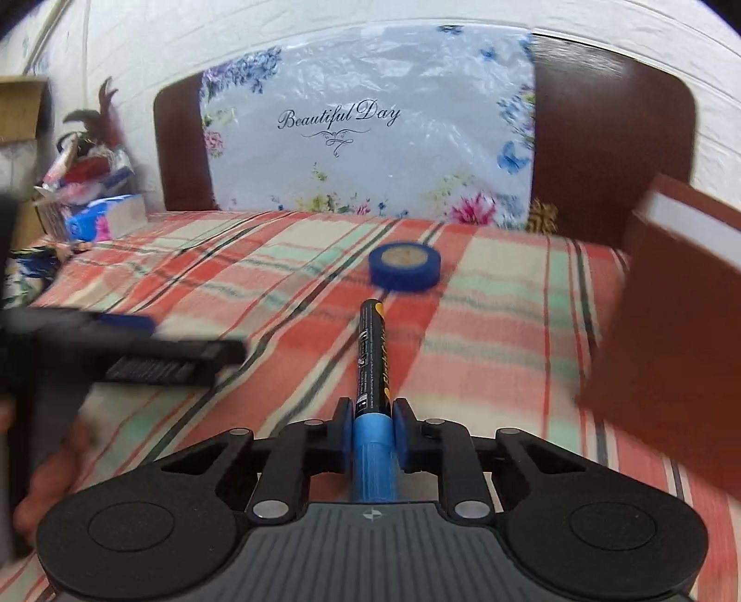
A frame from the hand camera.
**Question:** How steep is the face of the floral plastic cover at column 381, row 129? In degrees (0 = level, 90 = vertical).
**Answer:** 87°

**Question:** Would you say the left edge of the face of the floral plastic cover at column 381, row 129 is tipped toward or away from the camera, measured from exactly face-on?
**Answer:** away from the camera

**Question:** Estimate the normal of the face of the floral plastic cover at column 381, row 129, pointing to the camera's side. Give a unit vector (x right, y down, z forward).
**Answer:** x=-0.37, y=0.46, z=-0.81

